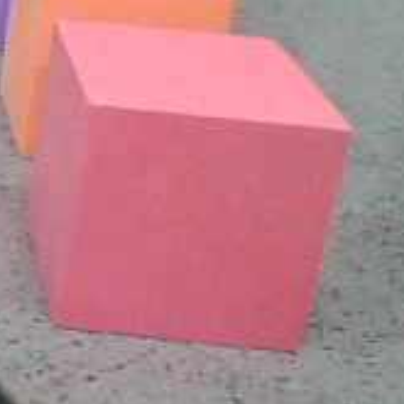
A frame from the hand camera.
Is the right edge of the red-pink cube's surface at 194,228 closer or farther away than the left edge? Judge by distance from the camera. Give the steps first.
Normal (right, down, forward): (0.18, 0.47, -0.86)
Result: farther away
